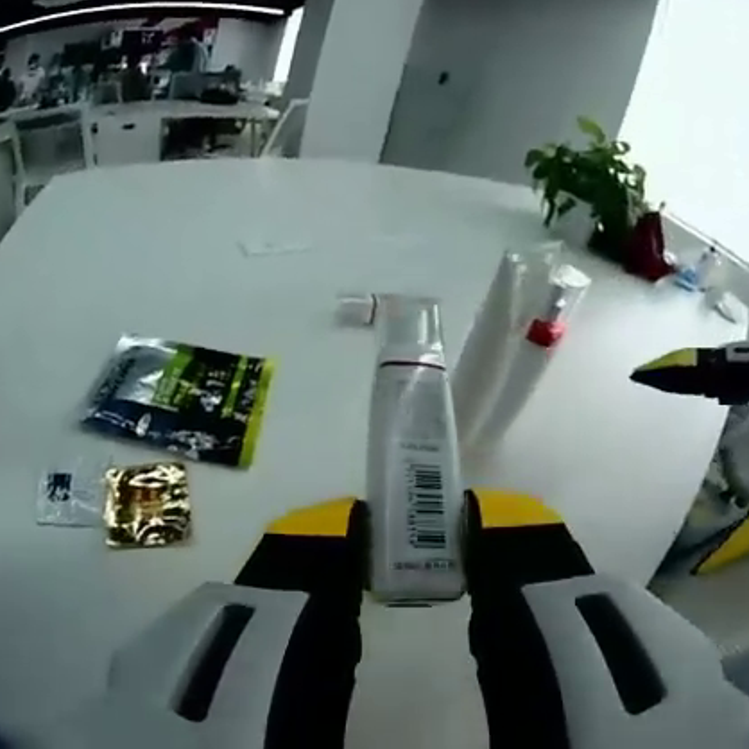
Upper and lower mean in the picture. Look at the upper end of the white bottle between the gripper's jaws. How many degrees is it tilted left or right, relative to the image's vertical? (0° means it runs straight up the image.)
Left by 2°
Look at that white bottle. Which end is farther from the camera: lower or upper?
Upper
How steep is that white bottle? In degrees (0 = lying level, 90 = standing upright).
8°
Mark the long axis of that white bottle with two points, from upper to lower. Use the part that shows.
<409, 296> and <419, 601>
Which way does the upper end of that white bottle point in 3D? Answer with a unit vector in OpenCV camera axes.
(0.04, -0.77, 0.64)
